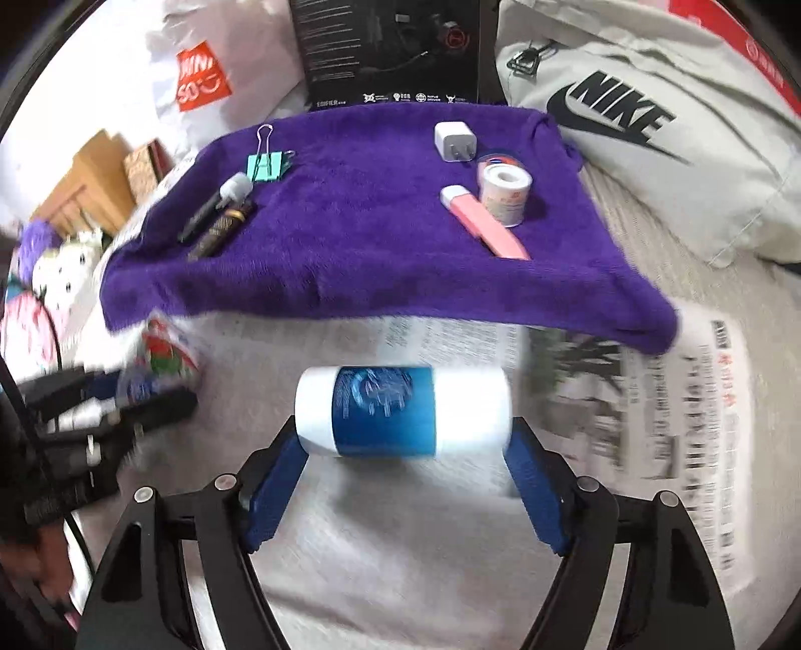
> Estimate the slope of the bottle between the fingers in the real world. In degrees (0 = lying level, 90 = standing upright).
6 deg
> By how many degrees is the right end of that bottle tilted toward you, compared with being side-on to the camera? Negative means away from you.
-2
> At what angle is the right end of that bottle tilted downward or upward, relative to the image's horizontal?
1 deg upward
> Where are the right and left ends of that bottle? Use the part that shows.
(x=511, y=408) and (x=295, y=412)
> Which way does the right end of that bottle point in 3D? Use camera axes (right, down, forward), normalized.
(1.00, 0.00, 0.03)
